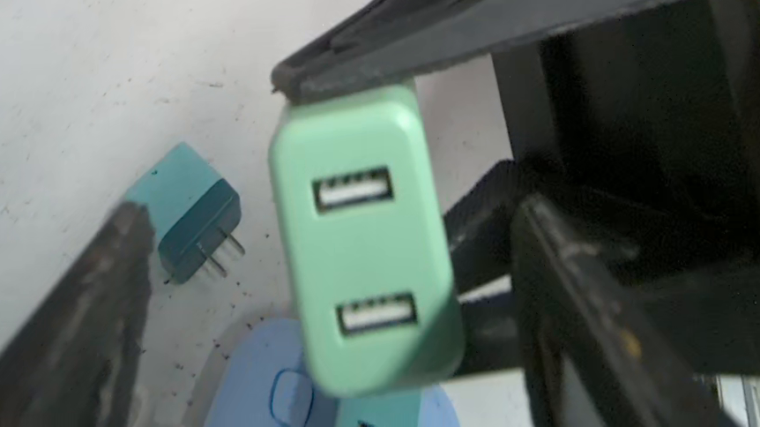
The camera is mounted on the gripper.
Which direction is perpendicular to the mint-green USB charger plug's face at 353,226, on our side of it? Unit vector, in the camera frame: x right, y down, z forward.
x=0.00, y=0.40, z=-0.92
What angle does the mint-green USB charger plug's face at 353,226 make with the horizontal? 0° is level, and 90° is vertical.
49 deg.
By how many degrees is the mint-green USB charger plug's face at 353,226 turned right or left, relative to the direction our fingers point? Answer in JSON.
{"direction": "left", "degrees": 6}
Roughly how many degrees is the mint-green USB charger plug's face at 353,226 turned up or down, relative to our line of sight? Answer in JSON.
{"direction": "down", "degrees": 25}
